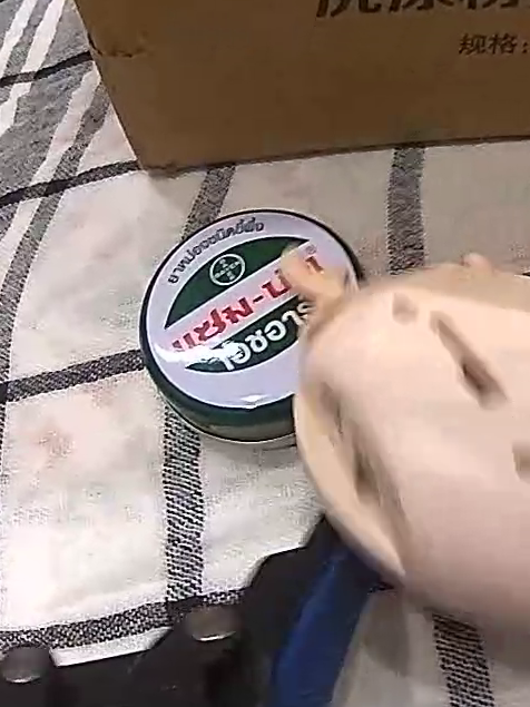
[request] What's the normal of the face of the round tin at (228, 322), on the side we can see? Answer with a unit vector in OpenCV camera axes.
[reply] x=-0.23, y=-0.42, z=-0.88
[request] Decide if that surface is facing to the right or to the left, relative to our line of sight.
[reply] To the left.
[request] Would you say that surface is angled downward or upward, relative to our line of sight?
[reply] Upward.
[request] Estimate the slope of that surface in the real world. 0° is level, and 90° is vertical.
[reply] 1°.
